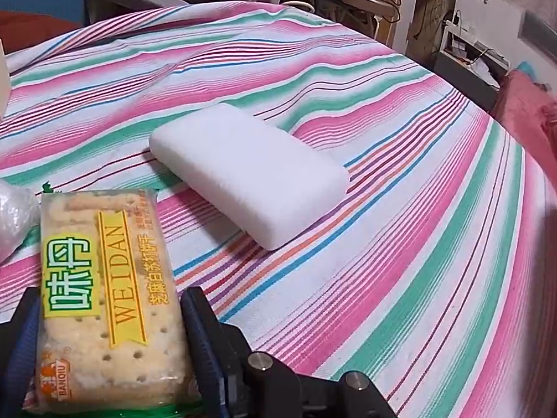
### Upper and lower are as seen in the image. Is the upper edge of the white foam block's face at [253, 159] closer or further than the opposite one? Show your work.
Normal (right, down, forward): [0.12, -0.72, -0.68]
Result: Further

